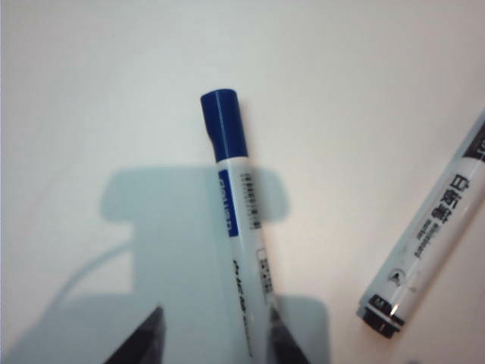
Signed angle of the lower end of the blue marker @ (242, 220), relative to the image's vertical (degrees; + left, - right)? -10
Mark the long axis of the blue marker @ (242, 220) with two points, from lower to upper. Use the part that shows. (267, 363) and (218, 89)
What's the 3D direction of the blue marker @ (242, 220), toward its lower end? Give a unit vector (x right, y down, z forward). x=0.18, y=0.98, z=-0.09
